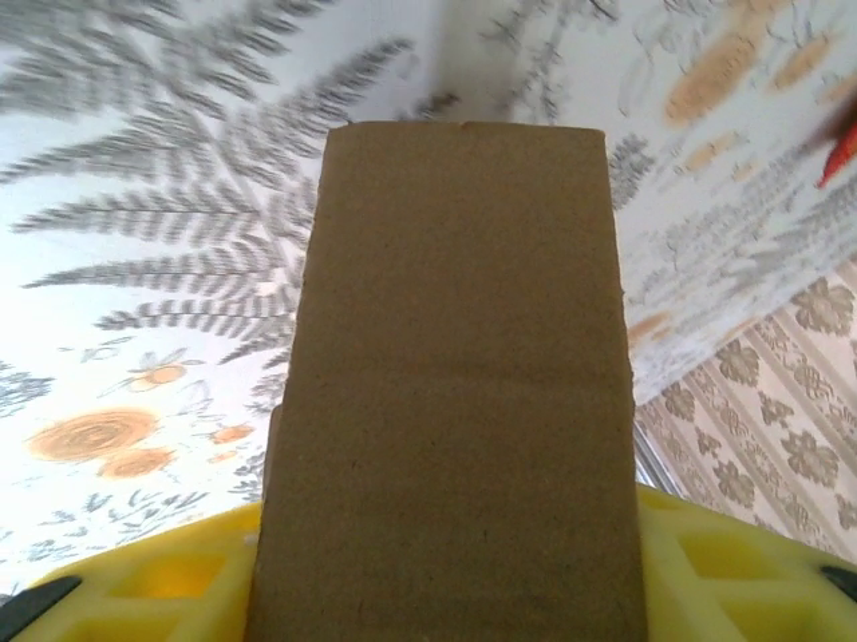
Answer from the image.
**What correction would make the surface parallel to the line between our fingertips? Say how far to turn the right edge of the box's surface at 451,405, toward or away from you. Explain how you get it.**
Normal (right, down, forward): (0.02, -0.31, -0.95)
Line between the fingertips: (1.00, -0.02, -0.02)
Result: turn it toward me by 3 deg

